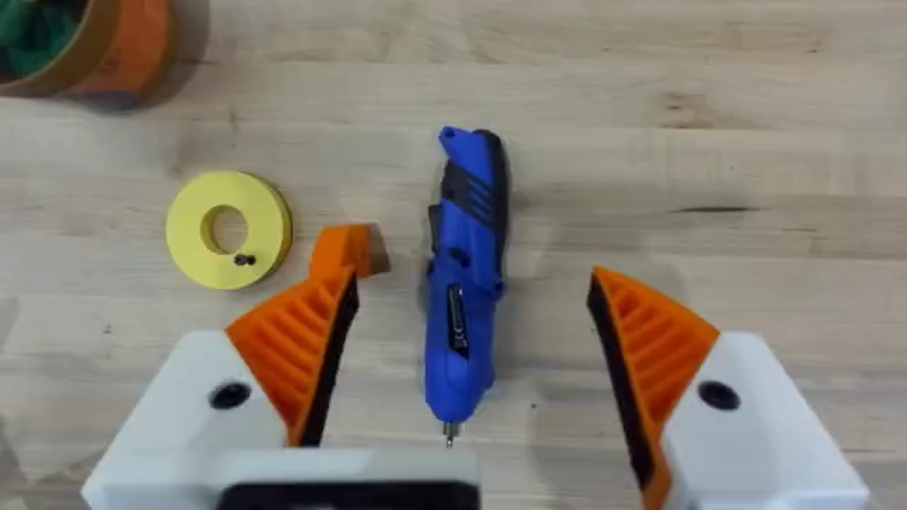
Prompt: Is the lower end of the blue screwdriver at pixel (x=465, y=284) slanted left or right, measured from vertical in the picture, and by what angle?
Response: left by 6°

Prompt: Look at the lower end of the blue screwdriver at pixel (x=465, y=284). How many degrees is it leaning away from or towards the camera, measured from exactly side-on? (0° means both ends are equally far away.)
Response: away by 3°

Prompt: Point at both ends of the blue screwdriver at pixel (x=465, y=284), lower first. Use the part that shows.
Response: (x=448, y=446) and (x=481, y=129)

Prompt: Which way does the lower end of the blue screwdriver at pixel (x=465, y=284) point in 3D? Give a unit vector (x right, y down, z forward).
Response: [-0.10, 0.99, 0.00]

